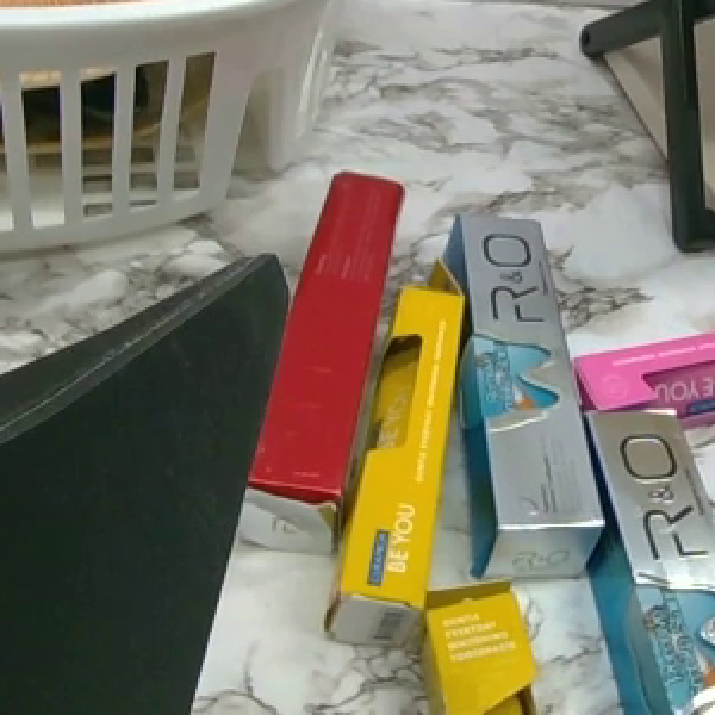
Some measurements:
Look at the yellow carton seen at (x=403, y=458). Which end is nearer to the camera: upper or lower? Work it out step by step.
Ends: lower (x=372, y=645); upper (x=431, y=289)
Axis, upper to lower (right, down, forward): x=-0.16, y=0.75, z=-0.64
Result: lower

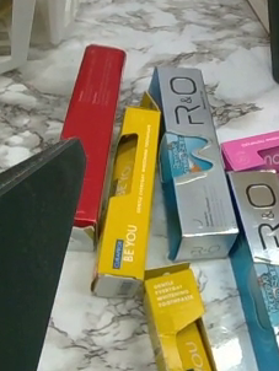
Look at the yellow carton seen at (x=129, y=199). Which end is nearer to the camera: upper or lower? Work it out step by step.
Ends: lower (x=116, y=297); upper (x=142, y=108)
Axis, upper to lower (right, down, forward): x=-0.09, y=0.82, z=-0.57
Result: lower

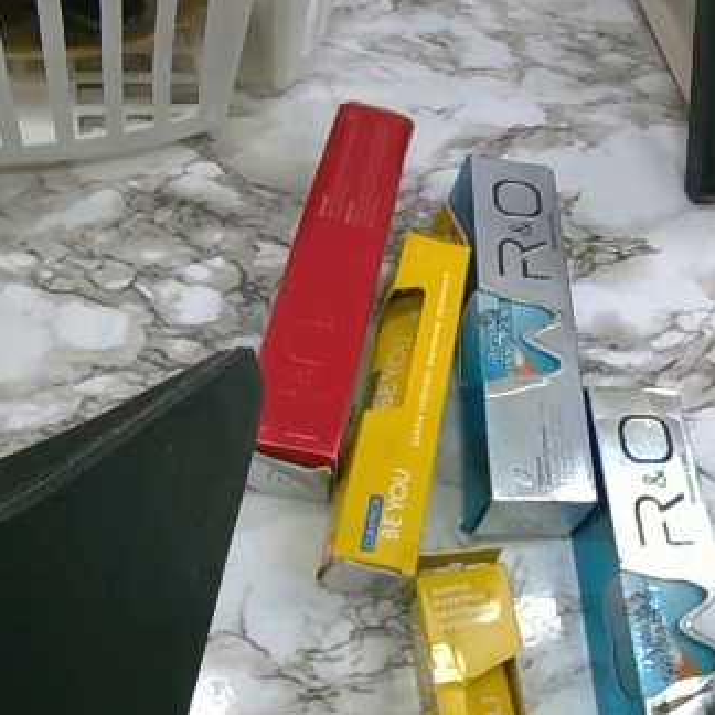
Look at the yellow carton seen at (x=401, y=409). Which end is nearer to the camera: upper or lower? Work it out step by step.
Ends: lower (x=362, y=593); upper (x=437, y=237)
Axis, upper to lower (right, down, forward): x=-0.20, y=0.84, z=-0.51
Result: lower

